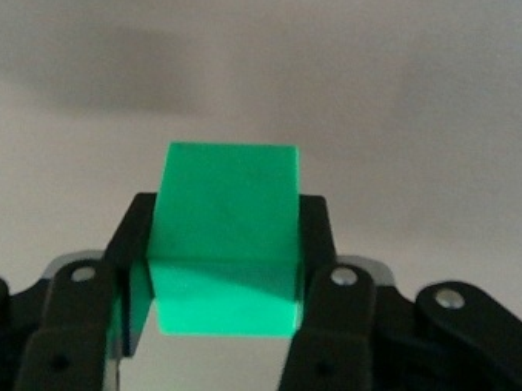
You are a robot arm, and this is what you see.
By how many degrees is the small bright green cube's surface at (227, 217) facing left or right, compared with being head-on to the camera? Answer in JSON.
{"direction": "left", "degrees": 5}
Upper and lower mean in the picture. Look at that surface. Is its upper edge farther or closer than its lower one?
Farther
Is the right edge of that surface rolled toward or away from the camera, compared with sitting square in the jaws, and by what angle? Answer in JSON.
{"direction": "none", "degrees": 0}
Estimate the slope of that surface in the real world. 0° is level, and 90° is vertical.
88 deg
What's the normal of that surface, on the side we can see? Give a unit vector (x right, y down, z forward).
[-0.03, -0.67, -0.74]
